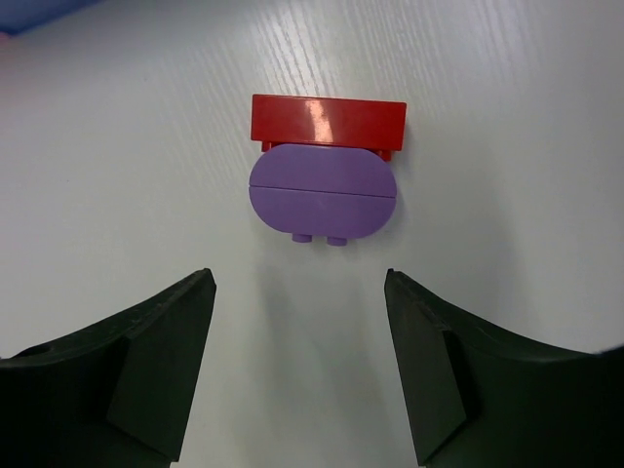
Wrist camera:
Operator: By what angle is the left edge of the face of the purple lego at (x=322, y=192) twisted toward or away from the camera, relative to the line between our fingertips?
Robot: 8° away.
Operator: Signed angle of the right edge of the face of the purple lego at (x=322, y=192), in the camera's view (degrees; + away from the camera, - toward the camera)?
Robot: -7
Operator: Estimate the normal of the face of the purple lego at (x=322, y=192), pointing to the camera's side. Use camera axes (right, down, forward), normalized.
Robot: (-0.14, 0.20, -0.97)
